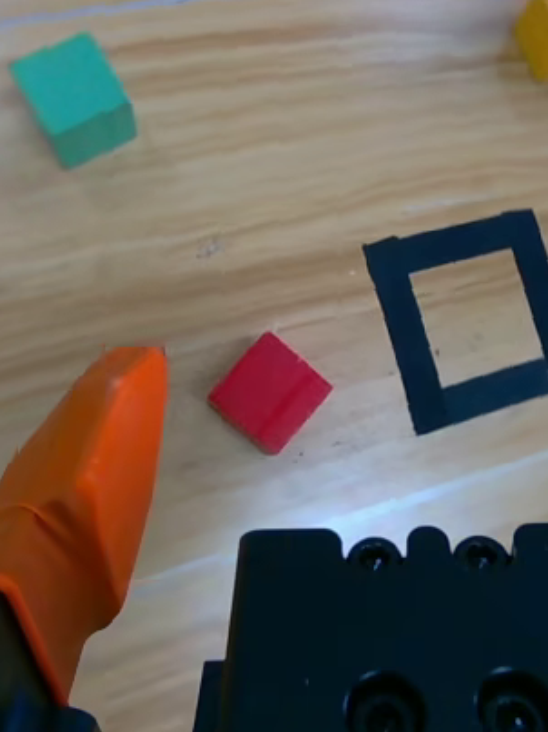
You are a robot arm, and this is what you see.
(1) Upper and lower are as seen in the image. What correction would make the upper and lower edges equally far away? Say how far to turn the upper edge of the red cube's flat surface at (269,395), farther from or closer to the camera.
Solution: turn it closer to the camera by 5°
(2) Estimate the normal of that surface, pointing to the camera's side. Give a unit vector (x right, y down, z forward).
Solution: x=0.06, y=-0.12, z=-0.99
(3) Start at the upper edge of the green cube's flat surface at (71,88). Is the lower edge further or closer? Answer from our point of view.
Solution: closer
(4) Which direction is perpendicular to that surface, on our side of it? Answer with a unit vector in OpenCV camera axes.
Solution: x=0.10, y=-0.14, z=-0.98
